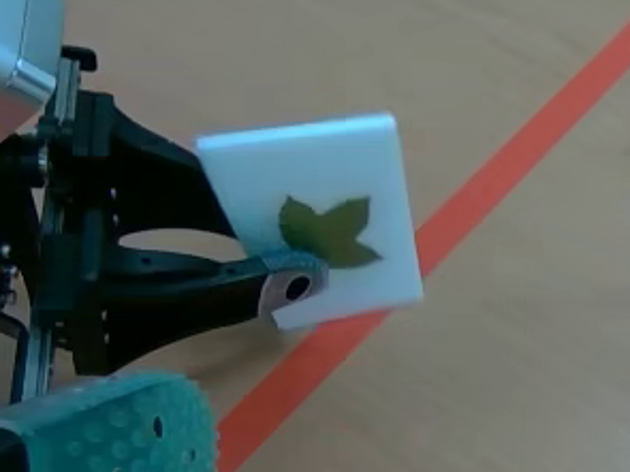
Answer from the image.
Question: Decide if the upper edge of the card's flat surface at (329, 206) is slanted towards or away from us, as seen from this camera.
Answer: Towards

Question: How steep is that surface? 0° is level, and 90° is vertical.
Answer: 84 degrees

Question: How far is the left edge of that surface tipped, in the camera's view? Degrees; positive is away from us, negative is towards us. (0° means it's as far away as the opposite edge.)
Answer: -4

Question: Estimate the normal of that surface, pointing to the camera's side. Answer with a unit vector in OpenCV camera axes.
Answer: (0.05, 0.65, -0.76)

